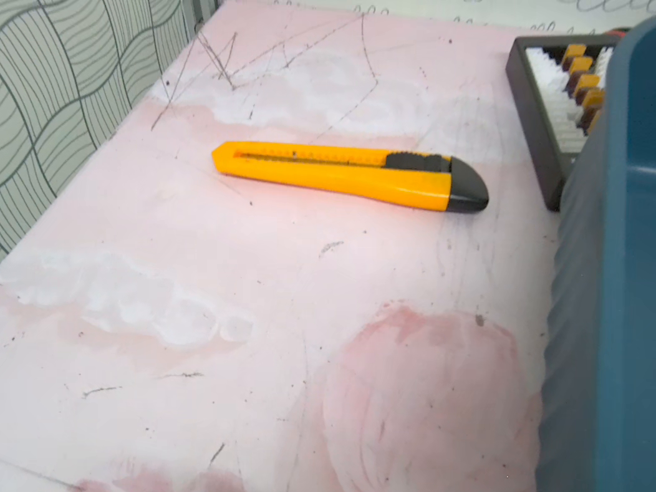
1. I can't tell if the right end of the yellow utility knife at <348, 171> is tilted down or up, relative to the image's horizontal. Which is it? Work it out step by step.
Ends: right <490, 192>; left <212, 152>
Result: Down.
